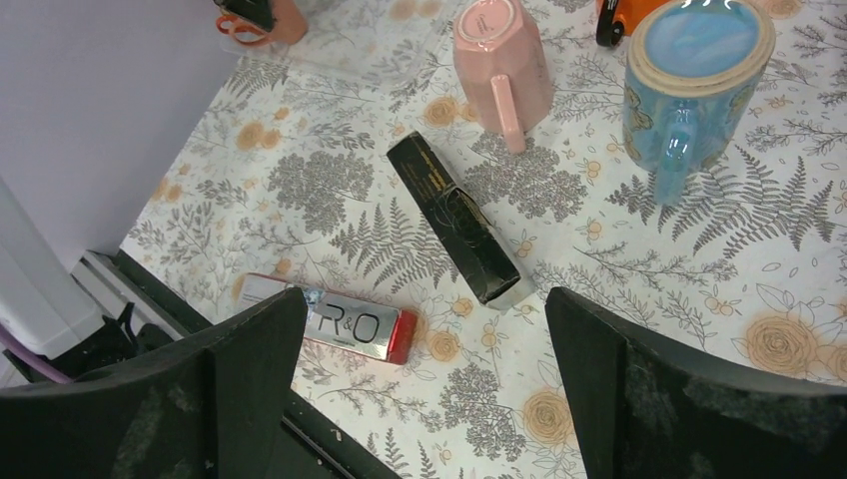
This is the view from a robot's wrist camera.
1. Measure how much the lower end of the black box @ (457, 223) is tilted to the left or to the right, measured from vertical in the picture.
35 degrees to the right.
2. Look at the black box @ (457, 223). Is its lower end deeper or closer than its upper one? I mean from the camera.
Closer.
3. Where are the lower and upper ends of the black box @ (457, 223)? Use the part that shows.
(514, 305) and (400, 141)
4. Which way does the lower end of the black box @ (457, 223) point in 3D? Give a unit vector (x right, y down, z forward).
(0.46, 0.74, -0.49)
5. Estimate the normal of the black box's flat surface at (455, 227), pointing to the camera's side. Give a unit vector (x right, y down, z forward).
(-0.40, -0.31, -0.86)
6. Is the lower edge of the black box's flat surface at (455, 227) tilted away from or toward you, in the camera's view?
Toward me.
